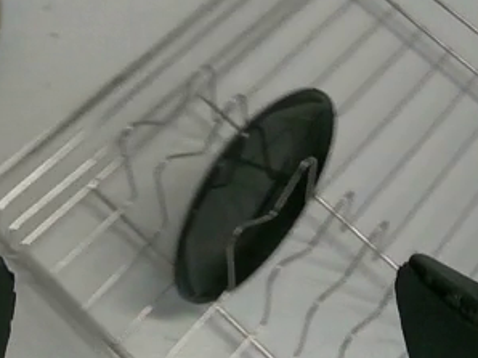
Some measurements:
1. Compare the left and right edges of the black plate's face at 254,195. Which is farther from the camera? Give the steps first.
Normal (right, down, forward): x=0.59, y=0.45, z=-0.67
Result: right
